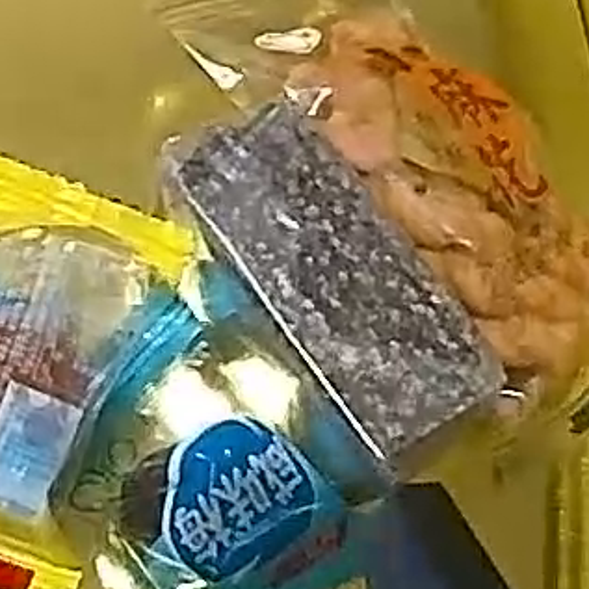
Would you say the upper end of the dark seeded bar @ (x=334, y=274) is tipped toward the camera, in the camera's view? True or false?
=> false
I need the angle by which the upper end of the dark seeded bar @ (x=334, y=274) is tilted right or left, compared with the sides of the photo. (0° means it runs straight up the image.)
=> 37° left
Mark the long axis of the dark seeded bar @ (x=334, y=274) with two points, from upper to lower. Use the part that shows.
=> (x=213, y=118) and (x=452, y=433)
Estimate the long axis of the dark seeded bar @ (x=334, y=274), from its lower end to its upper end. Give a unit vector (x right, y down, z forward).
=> x=-0.59, y=-0.78, z=0.20
